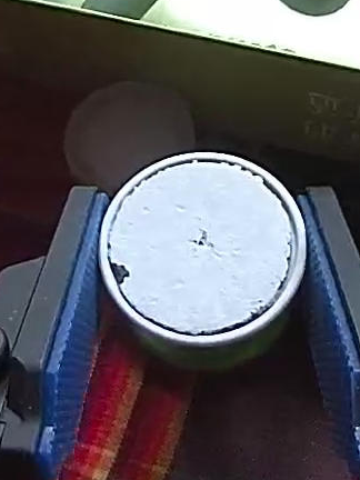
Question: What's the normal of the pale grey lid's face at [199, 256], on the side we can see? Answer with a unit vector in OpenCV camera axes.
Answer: (-0.14, -0.35, -0.93)

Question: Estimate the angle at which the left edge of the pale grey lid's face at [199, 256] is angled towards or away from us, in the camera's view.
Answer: 7 deg away from us.

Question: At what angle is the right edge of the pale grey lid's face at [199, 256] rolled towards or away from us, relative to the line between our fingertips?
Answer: 7 deg towards us.

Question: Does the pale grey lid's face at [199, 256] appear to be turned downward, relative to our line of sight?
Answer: No.

